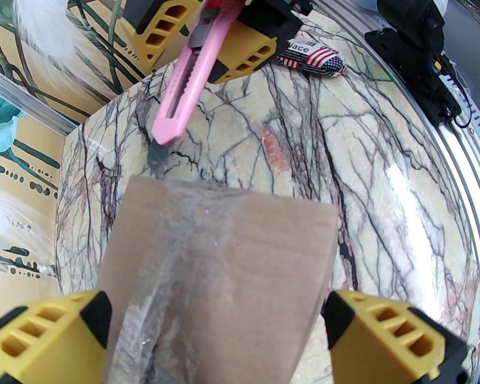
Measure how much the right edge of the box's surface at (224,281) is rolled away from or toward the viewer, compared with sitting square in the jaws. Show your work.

Normal (right, down, forward): [-0.28, -0.32, -0.90]
Line between the fingertips: [0.99, 0.00, 0.14]
Result: 24° toward

